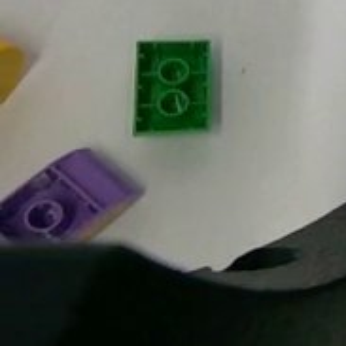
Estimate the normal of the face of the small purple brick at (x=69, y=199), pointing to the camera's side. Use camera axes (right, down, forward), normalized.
[-0.02, -0.23, -0.97]

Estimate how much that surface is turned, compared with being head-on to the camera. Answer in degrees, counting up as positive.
12

